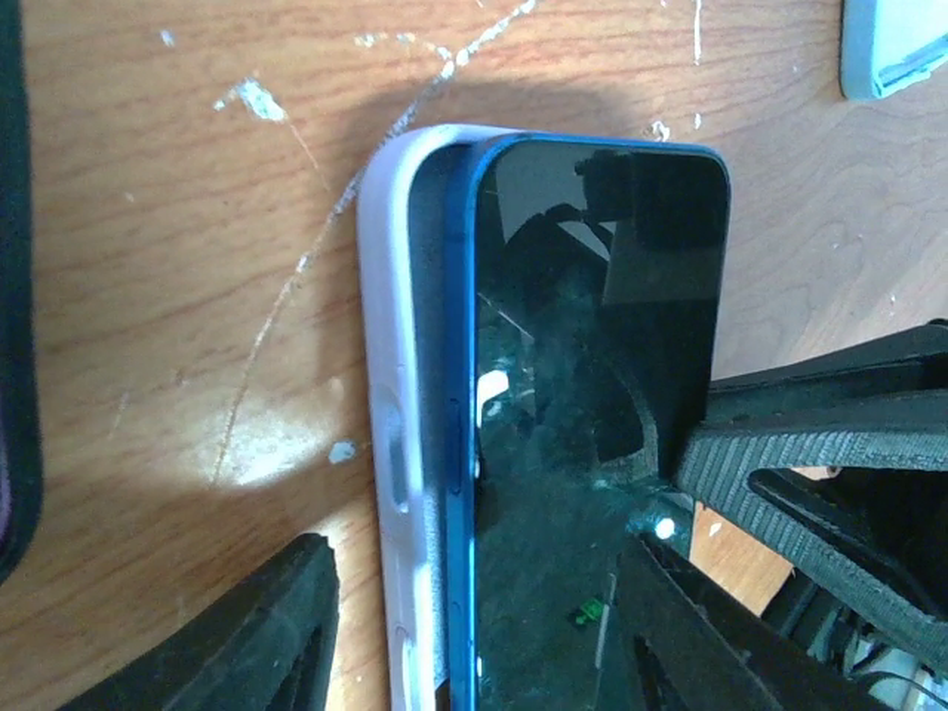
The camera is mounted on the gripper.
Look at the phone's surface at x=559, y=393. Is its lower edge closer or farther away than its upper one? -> Farther away
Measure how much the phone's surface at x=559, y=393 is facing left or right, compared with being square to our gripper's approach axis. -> 37° right
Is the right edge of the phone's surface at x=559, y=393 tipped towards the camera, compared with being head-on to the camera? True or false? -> False
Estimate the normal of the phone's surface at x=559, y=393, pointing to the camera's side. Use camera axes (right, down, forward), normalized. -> (0.60, 0.21, -0.77)
